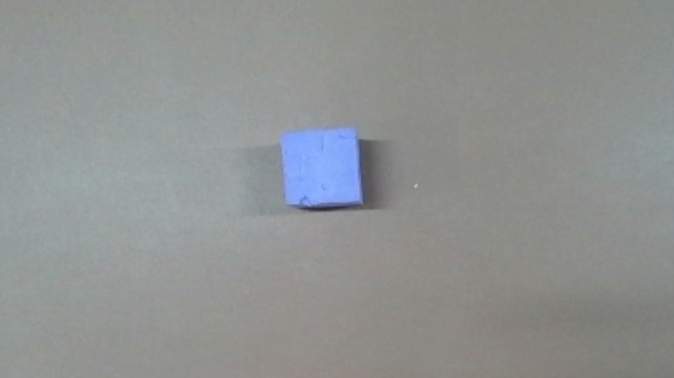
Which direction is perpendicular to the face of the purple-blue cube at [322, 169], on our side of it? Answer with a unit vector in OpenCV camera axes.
x=-0.07, y=-0.06, z=-1.00
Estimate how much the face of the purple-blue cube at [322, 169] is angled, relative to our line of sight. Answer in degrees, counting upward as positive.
5
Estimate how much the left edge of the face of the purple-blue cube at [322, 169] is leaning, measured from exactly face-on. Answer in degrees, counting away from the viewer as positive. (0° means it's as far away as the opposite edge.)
5
